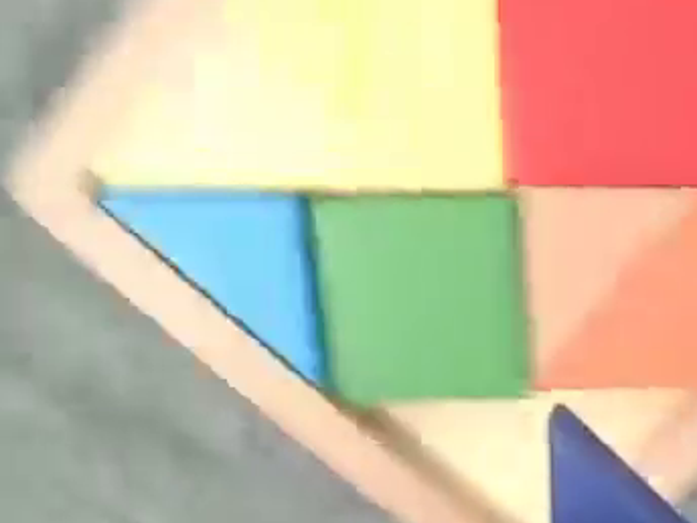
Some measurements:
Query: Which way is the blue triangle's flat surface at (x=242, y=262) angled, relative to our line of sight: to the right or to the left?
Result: left
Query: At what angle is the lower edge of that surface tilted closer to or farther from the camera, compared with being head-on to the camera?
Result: farther by 9 deg
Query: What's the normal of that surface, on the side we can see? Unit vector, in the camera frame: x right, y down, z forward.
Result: [-0.30, 0.14, -0.94]
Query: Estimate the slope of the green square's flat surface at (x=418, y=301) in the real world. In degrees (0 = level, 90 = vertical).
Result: 1 deg
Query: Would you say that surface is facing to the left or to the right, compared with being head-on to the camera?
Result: left
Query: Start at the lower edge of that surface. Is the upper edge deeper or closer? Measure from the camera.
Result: closer
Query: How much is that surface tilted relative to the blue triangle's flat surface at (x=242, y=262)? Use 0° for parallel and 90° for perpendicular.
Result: 2 deg
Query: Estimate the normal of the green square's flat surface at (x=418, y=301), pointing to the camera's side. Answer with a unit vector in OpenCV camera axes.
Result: [-0.27, 0.12, -0.96]
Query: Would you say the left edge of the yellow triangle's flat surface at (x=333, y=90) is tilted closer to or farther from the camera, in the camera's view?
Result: farther
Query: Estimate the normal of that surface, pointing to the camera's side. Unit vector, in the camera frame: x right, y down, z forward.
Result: [-0.28, 0.13, -0.95]
